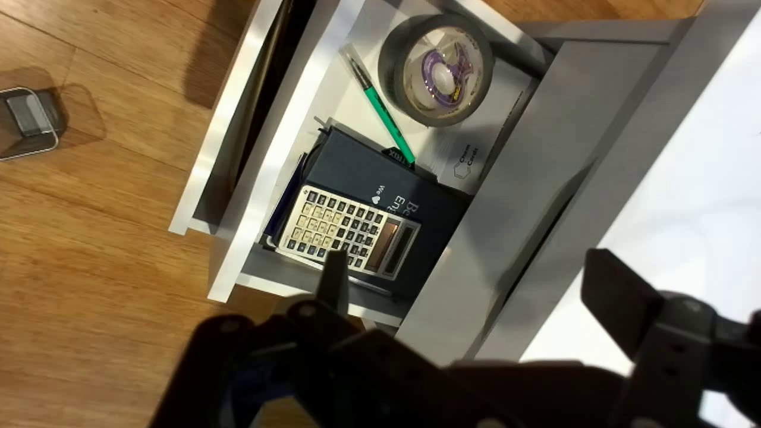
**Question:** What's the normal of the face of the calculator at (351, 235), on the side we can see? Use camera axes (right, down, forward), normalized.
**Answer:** (0.32, 0.37, -0.88)

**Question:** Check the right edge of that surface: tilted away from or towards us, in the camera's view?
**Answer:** away

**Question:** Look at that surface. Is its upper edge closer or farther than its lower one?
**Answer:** closer

